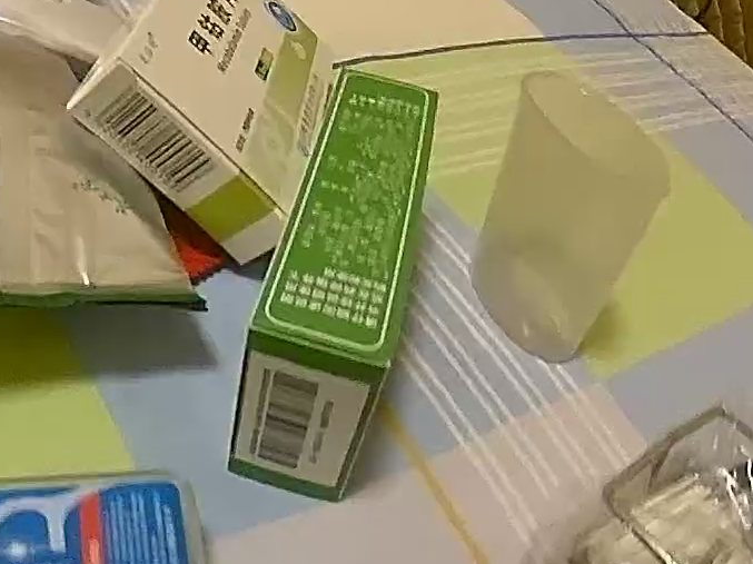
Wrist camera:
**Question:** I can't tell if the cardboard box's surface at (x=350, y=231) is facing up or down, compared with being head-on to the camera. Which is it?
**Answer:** Up

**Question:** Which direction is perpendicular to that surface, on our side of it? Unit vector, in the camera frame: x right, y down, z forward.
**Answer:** (0.22, -0.70, -0.68)

